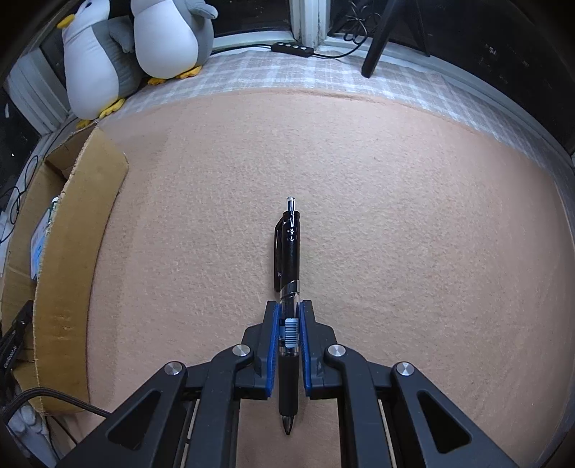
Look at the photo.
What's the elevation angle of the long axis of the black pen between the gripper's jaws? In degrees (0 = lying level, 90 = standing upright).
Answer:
2°
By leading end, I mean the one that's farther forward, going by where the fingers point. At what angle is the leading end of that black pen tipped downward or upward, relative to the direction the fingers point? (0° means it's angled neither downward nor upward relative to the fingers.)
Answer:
55° upward
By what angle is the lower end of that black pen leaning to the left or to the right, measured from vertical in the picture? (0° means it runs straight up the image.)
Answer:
1° to the right
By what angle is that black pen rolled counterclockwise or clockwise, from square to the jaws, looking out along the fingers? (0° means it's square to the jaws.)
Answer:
1° counterclockwise
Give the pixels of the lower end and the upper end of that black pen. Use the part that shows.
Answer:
(289, 434) and (287, 197)
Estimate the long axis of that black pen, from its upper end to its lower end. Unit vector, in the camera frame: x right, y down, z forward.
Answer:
x=0.01, y=0.91, z=-0.41
